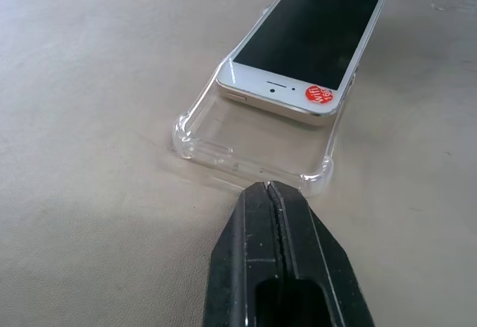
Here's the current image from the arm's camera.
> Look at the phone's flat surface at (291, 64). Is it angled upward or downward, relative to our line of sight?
Upward.
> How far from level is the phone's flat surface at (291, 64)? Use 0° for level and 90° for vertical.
4°.
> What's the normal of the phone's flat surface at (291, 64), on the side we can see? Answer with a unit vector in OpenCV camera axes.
[-0.02, -0.58, -0.82]
